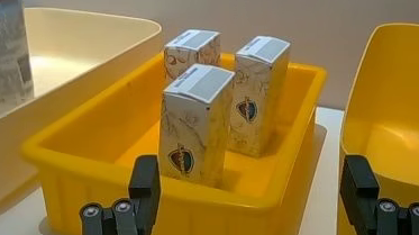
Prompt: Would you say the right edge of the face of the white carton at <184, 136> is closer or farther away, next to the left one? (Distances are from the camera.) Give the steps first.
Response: Normal (right, down, forward): x=-0.37, y=0.41, z=-0.83
Result: Closer

